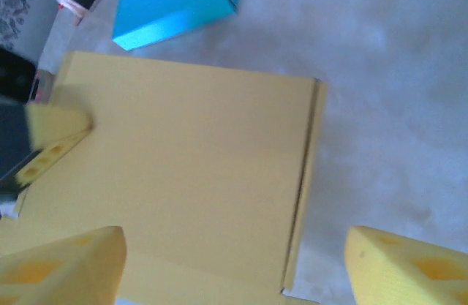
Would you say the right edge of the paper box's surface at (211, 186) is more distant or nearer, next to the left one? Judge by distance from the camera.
nearer
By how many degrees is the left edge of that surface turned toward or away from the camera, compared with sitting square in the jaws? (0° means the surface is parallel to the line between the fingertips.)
16 deg away
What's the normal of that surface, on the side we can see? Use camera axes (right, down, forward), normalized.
(-0.27, -0.09, -0.96)
